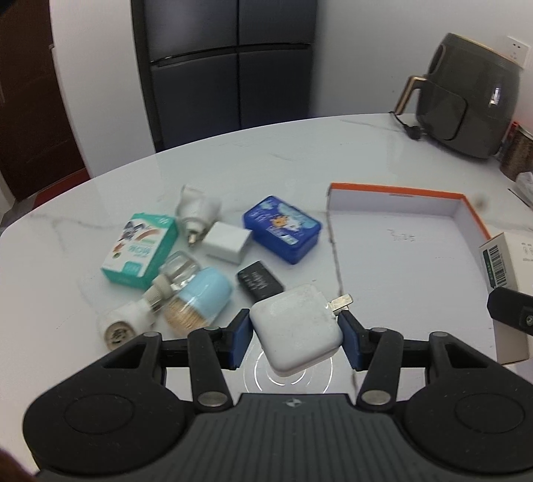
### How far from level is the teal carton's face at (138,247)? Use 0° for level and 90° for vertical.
1 degree

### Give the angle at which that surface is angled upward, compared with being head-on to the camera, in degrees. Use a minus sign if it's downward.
44

